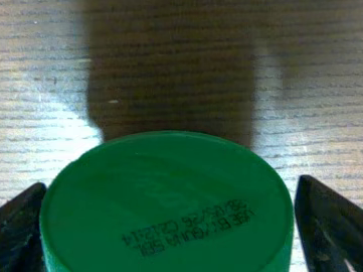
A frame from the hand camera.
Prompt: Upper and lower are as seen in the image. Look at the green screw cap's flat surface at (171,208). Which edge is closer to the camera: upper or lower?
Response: the lower edge

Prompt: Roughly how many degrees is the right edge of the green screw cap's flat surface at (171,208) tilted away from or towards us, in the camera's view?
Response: 0°

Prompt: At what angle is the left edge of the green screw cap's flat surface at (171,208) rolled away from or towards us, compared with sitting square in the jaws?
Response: 0°

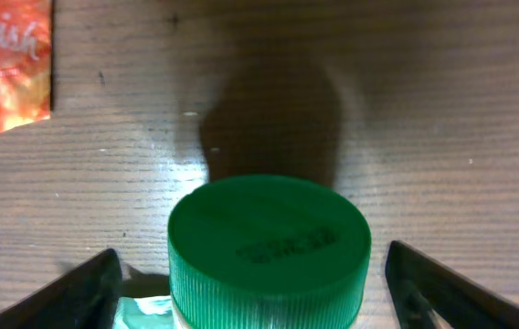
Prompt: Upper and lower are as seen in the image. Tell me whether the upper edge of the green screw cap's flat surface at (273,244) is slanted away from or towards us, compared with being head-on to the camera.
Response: away from us

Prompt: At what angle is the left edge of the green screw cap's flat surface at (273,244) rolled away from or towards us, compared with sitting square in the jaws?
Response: 2° towards us

